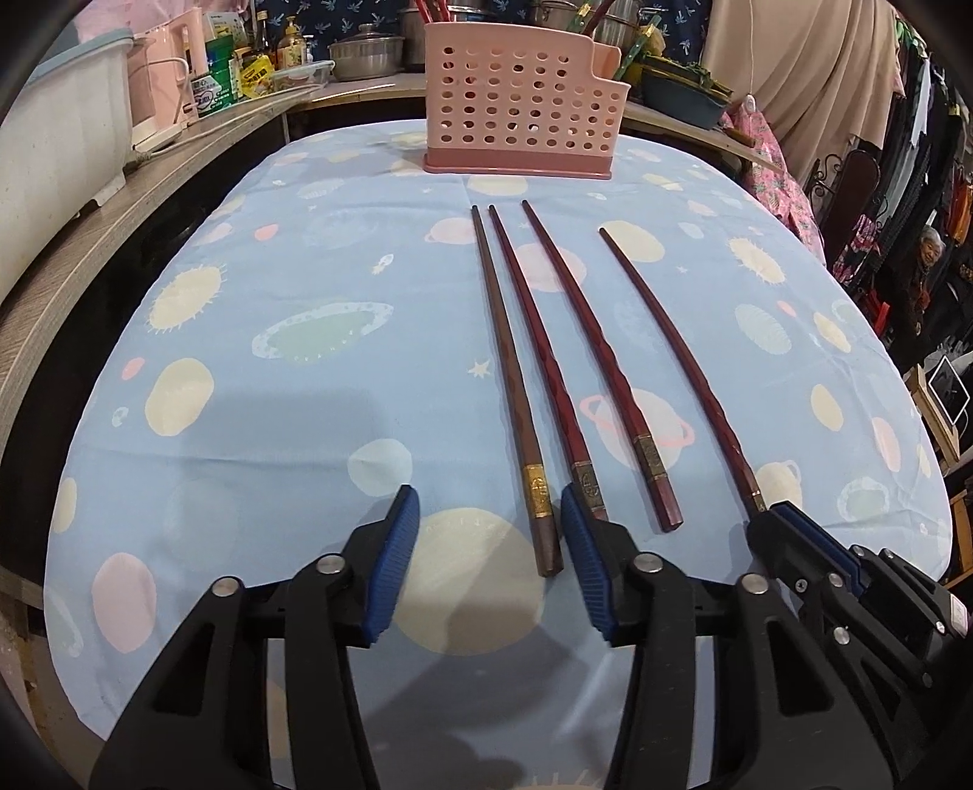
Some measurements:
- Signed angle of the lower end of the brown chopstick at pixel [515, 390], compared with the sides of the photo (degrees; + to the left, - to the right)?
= -12
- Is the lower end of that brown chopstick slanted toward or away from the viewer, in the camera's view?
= Toward the viewer
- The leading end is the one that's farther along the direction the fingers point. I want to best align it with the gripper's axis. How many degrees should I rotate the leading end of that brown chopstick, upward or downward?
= Turn it downward by 39 deg
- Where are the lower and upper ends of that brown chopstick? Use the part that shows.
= [552, 575] and [473, 206]
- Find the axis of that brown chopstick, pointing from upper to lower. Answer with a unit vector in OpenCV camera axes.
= [0.13, 0.81, -0.57]
